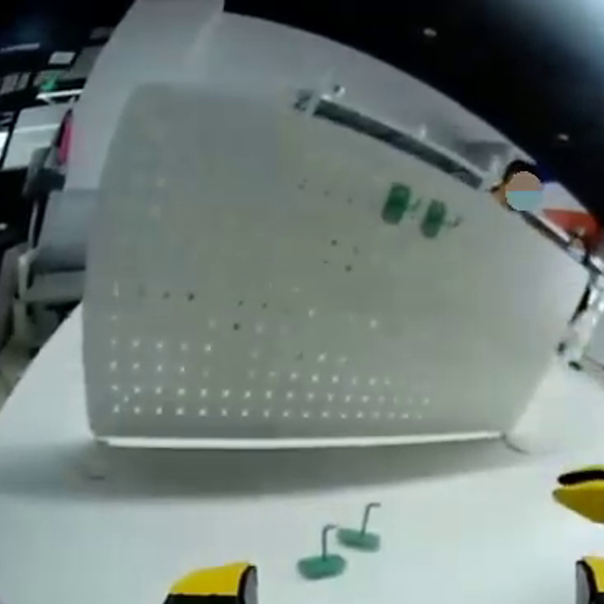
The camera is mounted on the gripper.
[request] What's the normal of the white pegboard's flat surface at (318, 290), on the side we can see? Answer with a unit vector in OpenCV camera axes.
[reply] [0.26, 0.31, -0.92]
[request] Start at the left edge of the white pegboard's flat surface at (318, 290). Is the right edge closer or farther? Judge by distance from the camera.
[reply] Farther.
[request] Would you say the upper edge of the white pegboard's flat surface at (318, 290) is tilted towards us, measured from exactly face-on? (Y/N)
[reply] Y
